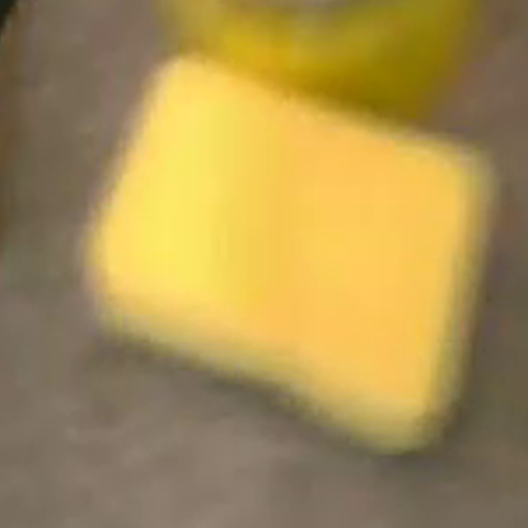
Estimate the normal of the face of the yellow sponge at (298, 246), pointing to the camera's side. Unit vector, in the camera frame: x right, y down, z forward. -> (-0.07, -0.37, -0.93)
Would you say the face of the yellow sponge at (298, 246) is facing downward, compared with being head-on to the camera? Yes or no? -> No
